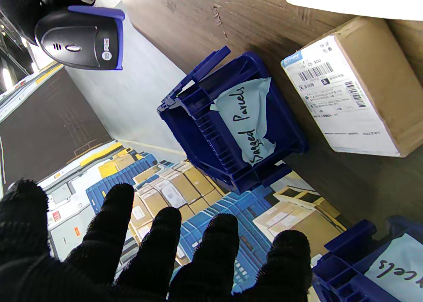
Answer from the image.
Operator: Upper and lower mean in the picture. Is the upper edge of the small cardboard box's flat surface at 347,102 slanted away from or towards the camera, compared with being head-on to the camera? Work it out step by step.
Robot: Normal (right, down, forward): x=-0.80, y=0.55, z=-0.26
Result: towards the camera
